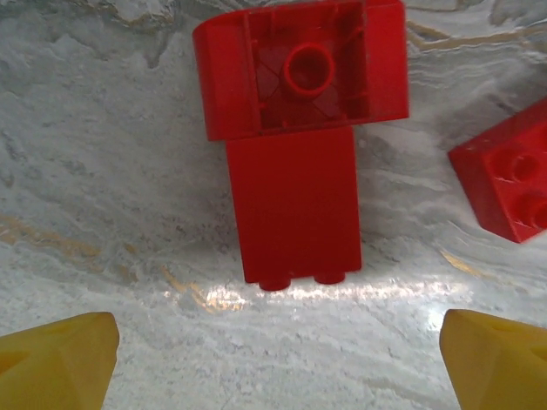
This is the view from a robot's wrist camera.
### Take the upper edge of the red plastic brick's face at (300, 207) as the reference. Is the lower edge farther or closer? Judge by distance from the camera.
farther

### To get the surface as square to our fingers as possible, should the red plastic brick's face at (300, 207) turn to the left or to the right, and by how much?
turn it 2 degrees to the left

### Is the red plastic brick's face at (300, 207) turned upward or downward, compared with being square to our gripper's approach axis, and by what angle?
15 degrees upward

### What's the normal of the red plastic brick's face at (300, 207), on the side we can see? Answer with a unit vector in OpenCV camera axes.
(0.03, 0.19, -0.98)

